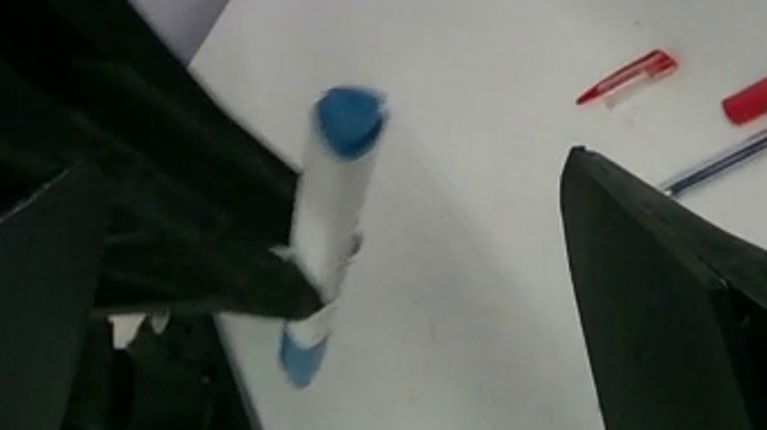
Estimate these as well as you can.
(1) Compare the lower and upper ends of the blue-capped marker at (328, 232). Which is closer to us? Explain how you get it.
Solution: Ends: upper (350, 86); lower (305, 387)
Axis, lower to upper (right, down, forward): x=0.12, y=-0.52, z=-0.84
Result: the upper end
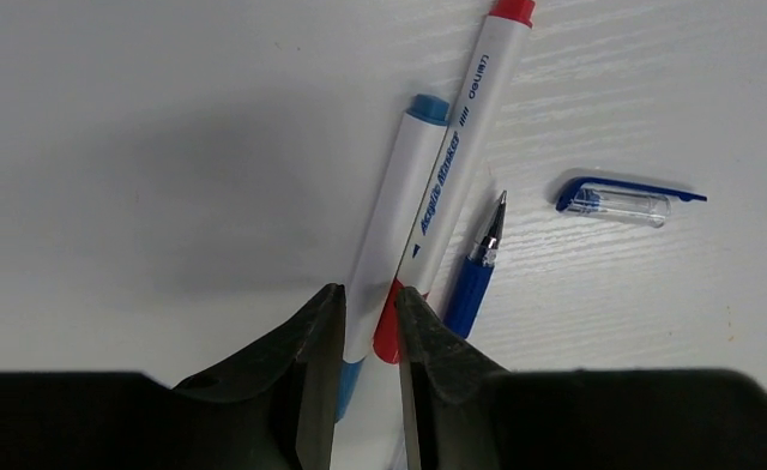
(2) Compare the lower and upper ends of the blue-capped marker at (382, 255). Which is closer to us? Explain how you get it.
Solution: Ends: upper (429, 94); lower (334, 419)
Axis, lower to upper (right, down, forward): x=0.26, y=-0.90, z=-0.35
Result: the upper end
